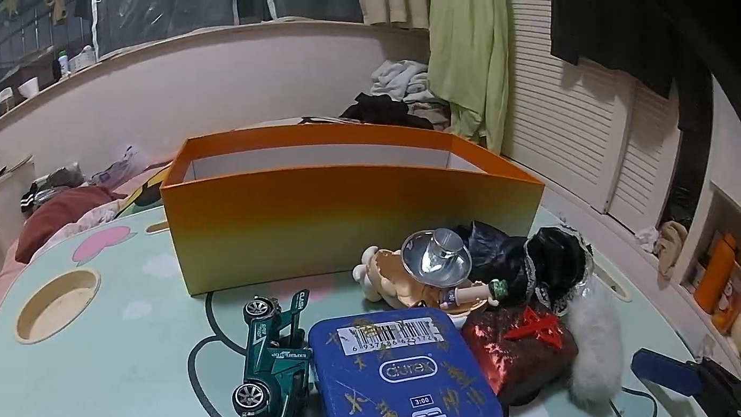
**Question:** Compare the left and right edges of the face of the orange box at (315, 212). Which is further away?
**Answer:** The right edge.

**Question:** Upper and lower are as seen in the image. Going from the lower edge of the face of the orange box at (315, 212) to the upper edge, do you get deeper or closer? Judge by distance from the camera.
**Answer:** Closer.

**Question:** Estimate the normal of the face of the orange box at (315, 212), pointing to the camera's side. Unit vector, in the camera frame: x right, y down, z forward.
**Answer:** [0.35, 0.45, -0.82]

